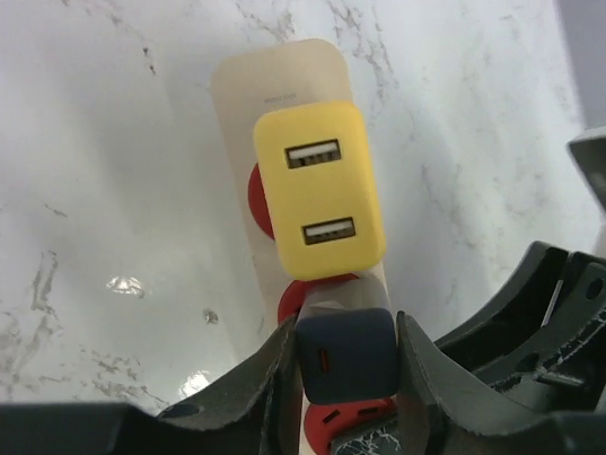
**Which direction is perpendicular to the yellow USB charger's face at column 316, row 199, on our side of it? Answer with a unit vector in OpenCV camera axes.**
[-0.05, 0.20, -0.98]

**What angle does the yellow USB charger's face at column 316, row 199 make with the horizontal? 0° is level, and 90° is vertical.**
37 deg

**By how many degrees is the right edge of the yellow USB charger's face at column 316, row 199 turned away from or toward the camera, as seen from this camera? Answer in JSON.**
{"direction": "toward", "degrees": 1}

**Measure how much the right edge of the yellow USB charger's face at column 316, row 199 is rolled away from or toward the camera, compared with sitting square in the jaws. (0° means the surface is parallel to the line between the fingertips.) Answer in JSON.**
{"direction": "away", "degrees": 4}

